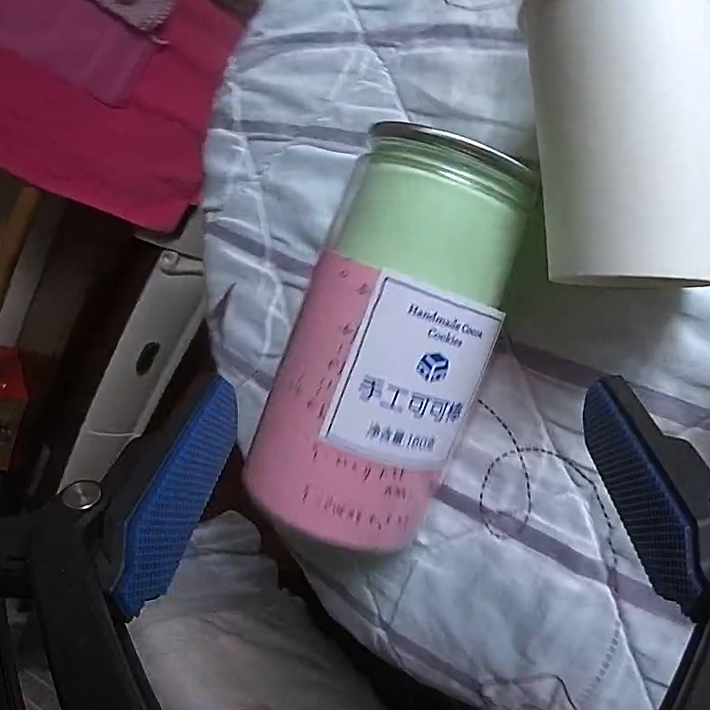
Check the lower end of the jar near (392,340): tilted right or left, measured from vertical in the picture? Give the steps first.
Ends: lower (329,544); upper (455,134)
Result: Left.
